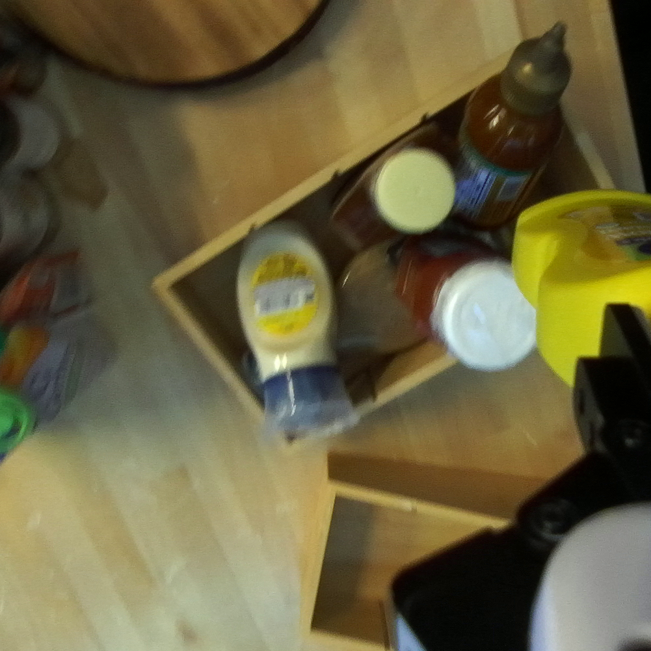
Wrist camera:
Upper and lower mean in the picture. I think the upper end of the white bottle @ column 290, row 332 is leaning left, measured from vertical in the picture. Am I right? yes
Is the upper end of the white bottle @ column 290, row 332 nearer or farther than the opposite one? farther
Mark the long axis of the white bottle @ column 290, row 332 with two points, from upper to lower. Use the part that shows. column 268, row 223 and column 311, row 439
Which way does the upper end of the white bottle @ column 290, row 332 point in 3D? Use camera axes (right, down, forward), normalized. x=-0.19, y=-0.90, z=0.38
